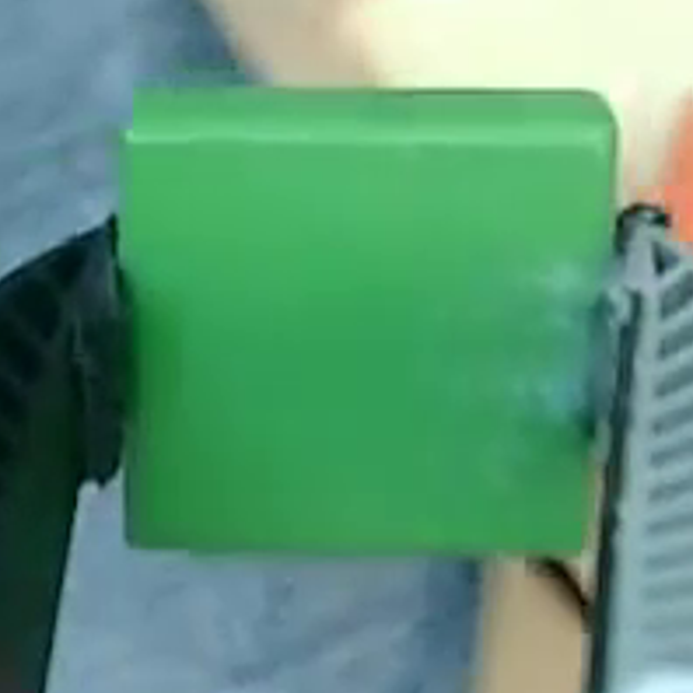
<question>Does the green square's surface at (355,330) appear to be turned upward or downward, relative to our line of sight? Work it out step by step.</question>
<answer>Normal (right, down, forward): (0.10, 0.49, -0.87)
Result: Down.</answer>
